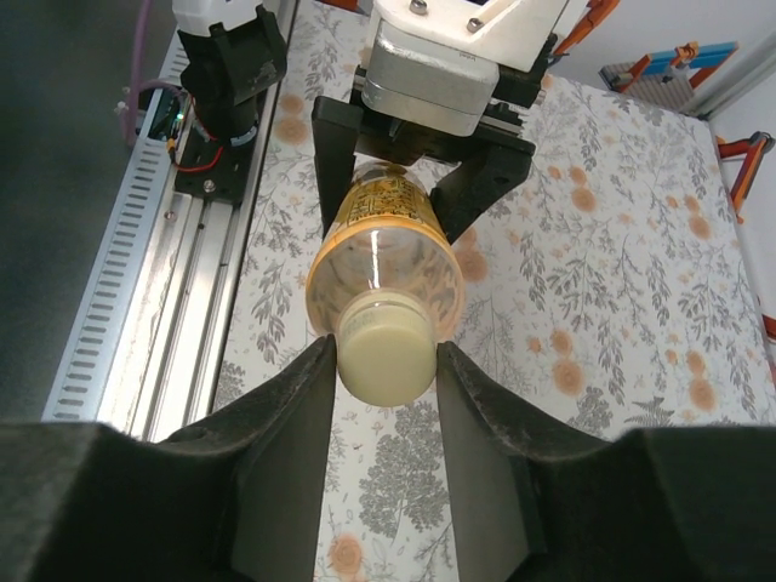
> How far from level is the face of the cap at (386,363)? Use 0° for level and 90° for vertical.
47 deg
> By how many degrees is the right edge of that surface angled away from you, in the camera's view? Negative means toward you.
-1
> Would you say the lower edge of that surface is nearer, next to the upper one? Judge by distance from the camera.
no
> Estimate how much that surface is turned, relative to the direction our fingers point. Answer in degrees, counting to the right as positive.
0
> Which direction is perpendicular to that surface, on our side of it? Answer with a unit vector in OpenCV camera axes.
[-0.01, 0.38, -0.93]
